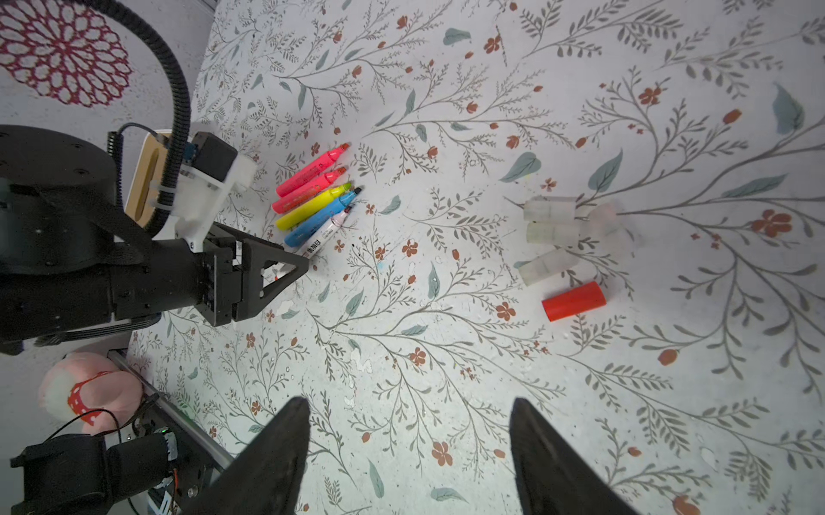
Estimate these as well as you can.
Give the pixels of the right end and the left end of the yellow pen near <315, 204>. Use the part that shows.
<350, 183> and <277, 227>
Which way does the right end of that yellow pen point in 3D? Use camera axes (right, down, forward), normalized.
x=0.85, y=-0.35, z=-0.39
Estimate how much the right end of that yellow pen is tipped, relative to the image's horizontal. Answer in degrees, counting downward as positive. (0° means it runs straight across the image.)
-31
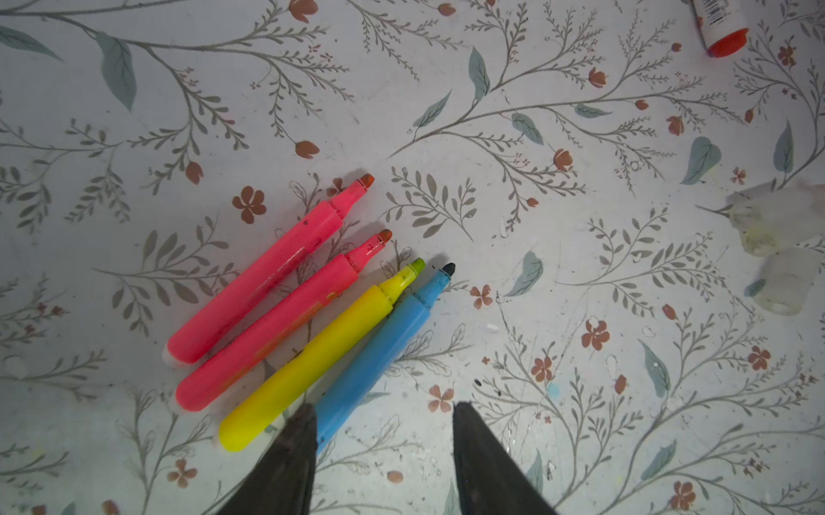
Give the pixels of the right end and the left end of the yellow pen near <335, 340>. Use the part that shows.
<423, 260> and <221, 444>
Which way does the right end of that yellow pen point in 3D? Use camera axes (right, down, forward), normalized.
x=0.75, y=-0.64, z=0.18
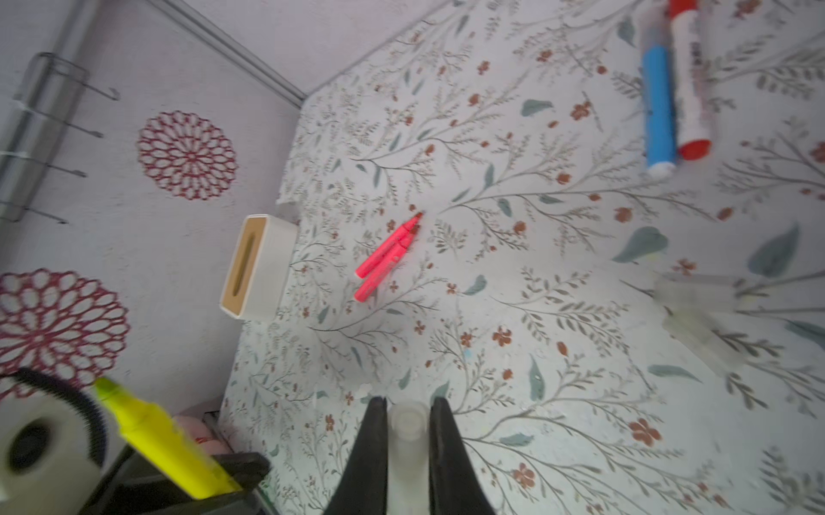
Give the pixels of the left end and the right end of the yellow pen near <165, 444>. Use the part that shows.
<97, 379> and <229, 504>
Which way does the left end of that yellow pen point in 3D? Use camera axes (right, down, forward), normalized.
x=-0.31, y=-0.84, z=-0.44
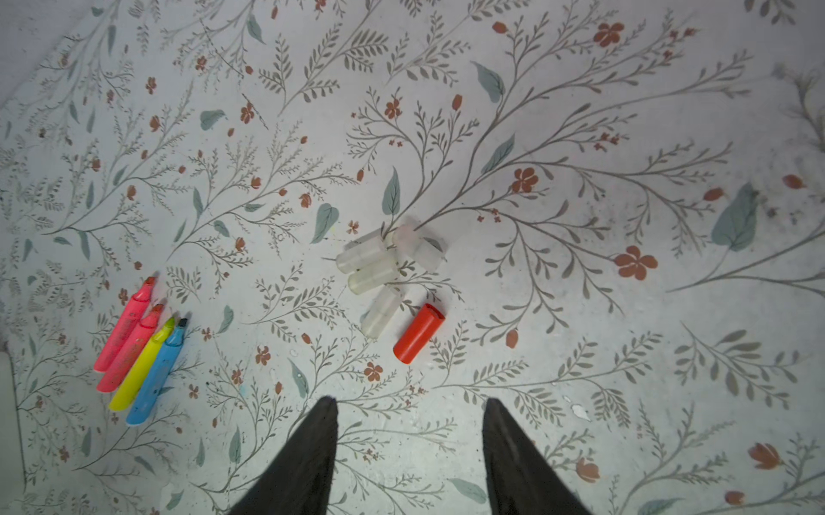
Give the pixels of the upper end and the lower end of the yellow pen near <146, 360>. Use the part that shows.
<172, 316> and <115, 411>
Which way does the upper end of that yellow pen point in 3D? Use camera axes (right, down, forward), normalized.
x=0.62, y=-0.75, z=-0.21
